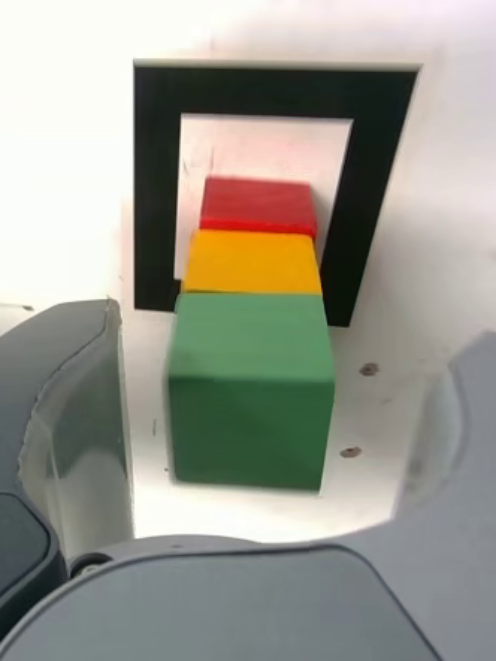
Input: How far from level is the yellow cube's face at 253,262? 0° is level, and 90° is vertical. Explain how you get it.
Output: Normal (right, down, forward): (0.07, -0.86, -0.50)
Up: (-0.01, 0.57, -0.82)
Result: 86 degrees
